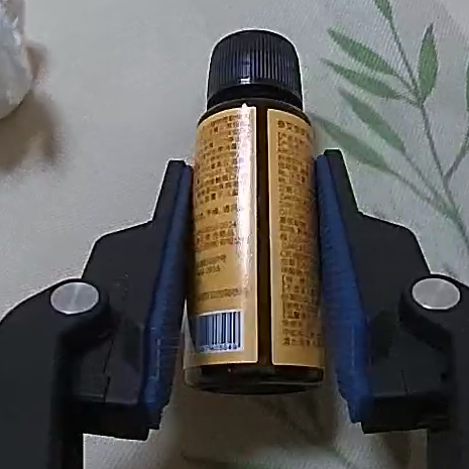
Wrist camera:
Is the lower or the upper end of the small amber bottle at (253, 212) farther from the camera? The upper end
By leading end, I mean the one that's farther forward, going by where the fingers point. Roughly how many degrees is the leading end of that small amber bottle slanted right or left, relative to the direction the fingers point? 1° right
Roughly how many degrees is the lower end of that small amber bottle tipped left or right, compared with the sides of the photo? 0°
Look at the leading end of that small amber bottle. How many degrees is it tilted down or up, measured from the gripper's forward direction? 32° up
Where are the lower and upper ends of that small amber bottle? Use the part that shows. (252, 393) and (254, 30)
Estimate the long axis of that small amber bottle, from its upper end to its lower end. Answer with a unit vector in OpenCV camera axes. (-0.02, 0.92, -0.40)
